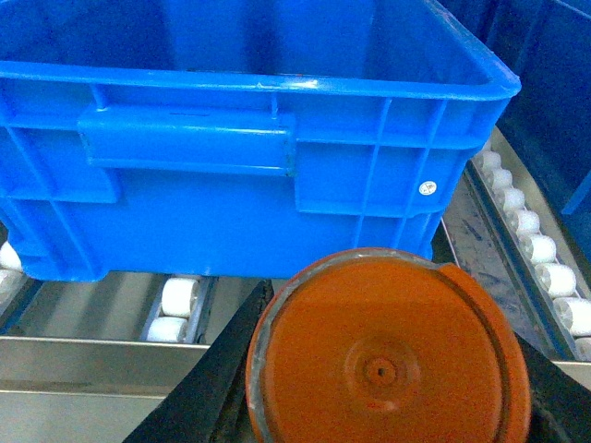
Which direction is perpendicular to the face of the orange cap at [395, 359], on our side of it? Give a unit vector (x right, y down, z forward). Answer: x=-0.06, y=-0.28, z=-0.96
